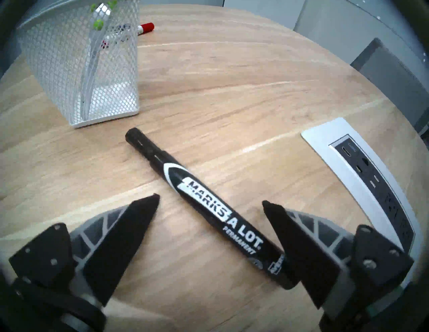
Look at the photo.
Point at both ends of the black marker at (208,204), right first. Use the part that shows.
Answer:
(299,281) and (128,130)
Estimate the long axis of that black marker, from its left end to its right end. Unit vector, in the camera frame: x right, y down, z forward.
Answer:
(0.75, 0.59, -0.32)
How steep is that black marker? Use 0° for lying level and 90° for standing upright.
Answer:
4°
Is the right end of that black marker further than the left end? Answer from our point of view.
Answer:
no
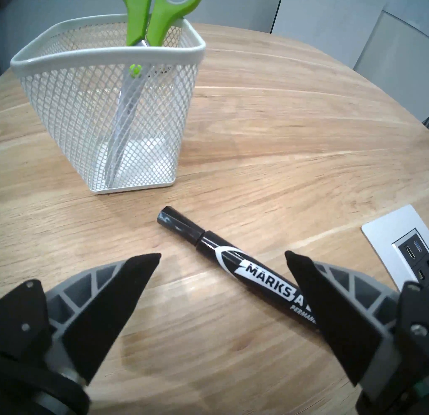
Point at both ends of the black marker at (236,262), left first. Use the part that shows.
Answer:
(160,211) and (322,315)
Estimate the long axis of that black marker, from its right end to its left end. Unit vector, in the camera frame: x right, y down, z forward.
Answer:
(-0.82, -0.50, 0.27)
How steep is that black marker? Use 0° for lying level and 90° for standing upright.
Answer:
4°
